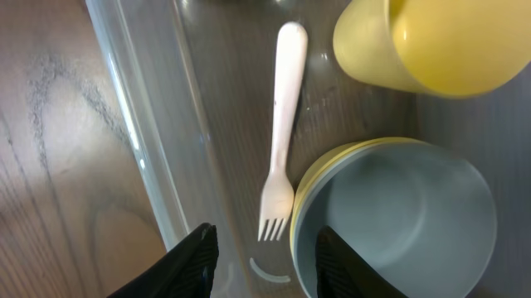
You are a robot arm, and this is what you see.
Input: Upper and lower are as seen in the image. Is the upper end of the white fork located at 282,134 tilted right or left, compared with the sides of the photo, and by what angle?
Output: Right by 5 degrees.
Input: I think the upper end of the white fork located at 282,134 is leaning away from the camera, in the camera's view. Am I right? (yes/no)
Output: No.
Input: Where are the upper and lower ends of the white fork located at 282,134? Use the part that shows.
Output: 293,22 and 272,242
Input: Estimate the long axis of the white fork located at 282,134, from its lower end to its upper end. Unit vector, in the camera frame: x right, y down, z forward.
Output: x=0.08, y=-0.98, z=-0.18
